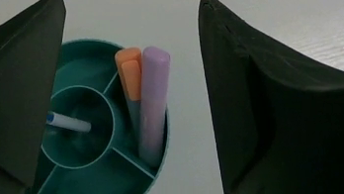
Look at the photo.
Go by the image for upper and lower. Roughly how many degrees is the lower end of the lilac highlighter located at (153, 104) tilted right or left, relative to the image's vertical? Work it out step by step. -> Ends: lower (150, 166); upper (156, 47)
Result: Left by 3 degrees
